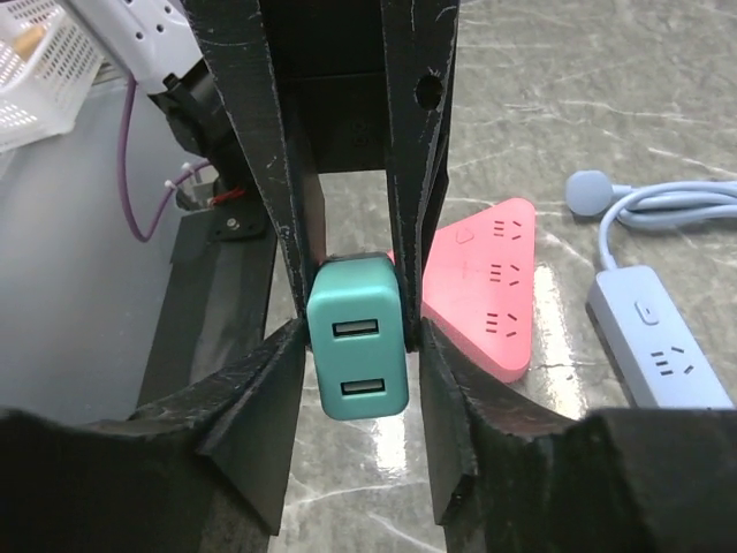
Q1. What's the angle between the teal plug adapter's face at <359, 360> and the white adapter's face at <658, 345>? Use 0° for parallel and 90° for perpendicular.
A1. 50 deg

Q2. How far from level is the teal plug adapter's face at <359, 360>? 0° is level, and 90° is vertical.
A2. 49 deg

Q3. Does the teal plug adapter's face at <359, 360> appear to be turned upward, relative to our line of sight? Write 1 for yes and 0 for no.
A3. 0

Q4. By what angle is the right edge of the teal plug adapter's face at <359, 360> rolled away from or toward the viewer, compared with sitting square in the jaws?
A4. 0 deg

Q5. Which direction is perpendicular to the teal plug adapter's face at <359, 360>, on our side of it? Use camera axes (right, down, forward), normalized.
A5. (-0.03, 0.29, -0.96)

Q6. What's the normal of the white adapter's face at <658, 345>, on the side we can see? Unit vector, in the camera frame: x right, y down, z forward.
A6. (-0.13, -0.54, -0.83)

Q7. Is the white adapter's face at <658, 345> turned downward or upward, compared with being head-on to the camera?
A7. upward

